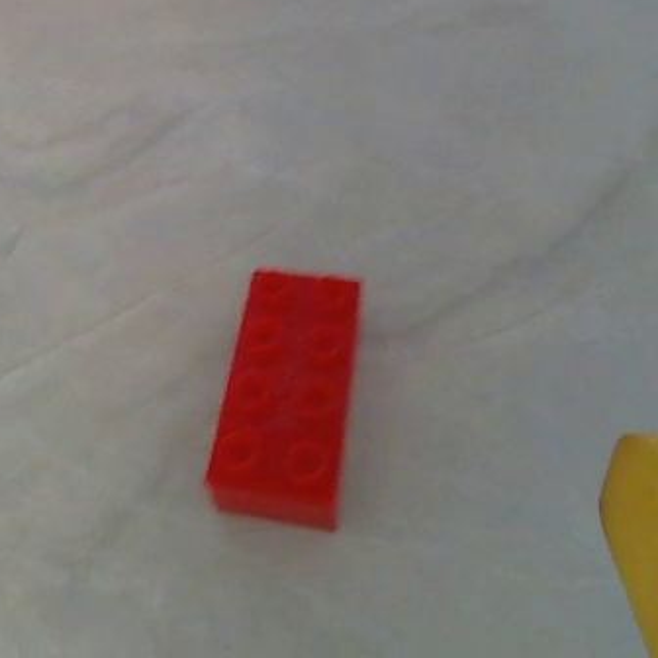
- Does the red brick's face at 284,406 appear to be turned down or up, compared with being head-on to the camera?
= up
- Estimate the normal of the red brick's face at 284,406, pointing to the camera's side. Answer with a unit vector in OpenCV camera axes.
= [0.17, -0.47, -0.86]
